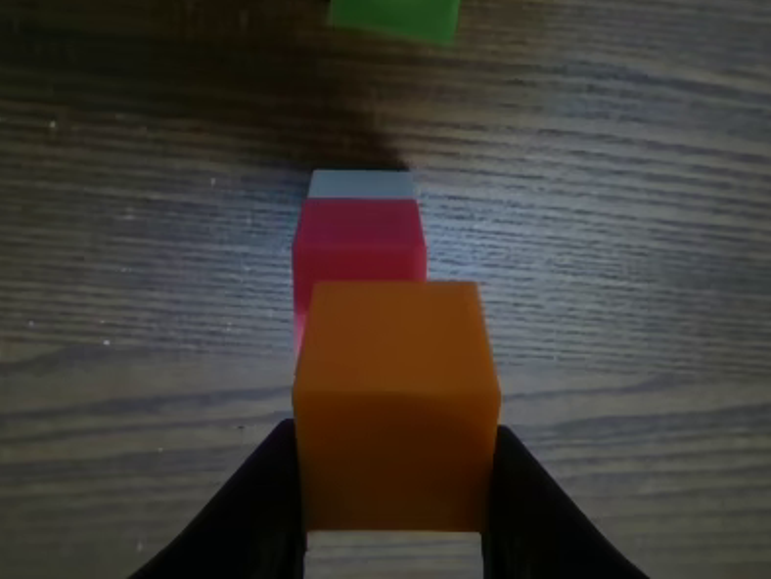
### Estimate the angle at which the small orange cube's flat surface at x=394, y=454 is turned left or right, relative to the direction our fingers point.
Right by 3°

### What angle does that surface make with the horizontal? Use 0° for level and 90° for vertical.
4°

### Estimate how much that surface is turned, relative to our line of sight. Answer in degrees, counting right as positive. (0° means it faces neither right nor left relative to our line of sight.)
0

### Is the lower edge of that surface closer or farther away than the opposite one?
Farther away

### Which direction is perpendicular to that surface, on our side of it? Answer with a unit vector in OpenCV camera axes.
[-0.01, 0.43, -0.90]

